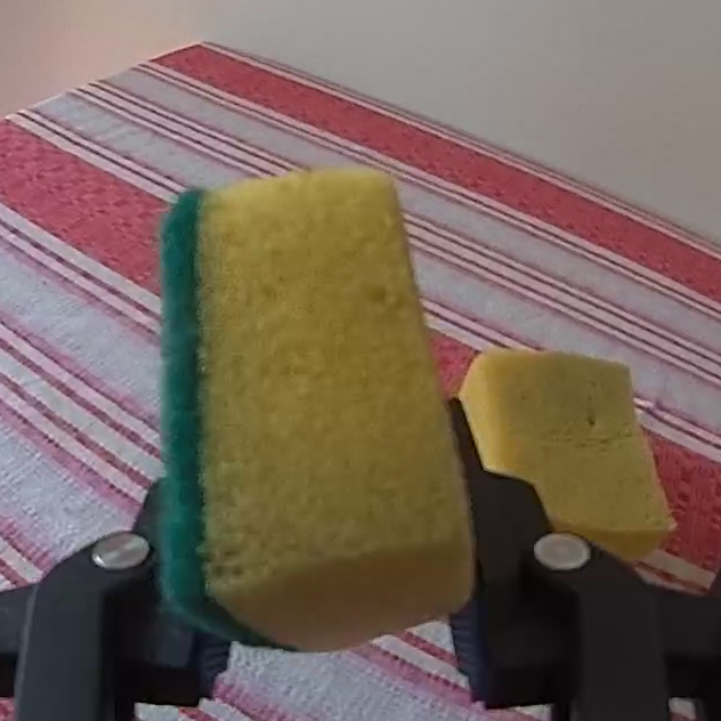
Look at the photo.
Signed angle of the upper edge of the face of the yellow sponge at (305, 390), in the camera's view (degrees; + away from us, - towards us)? 26
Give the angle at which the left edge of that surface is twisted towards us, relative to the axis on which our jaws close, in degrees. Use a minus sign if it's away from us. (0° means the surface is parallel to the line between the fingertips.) 0
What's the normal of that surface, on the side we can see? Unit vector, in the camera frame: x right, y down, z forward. x=0.04, y=-0.47, z=-0.88
